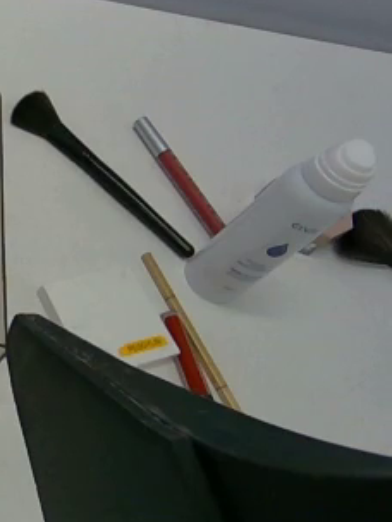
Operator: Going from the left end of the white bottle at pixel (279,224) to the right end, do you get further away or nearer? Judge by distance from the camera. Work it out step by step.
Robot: Ends: right (369,144); left (199,295)
Axis, left to right (right, down, forward): [0.52, -0.56, -0.65]
Result: nearer
